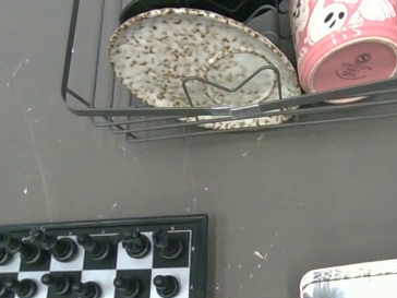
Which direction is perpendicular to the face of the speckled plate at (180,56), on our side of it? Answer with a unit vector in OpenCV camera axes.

x=-0.02, y=0.75, z=-0.66

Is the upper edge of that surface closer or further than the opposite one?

Closer.

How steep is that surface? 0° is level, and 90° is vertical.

79 degrees.

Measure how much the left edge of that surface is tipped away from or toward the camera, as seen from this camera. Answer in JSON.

{"direction": "away", "degrees": 3}

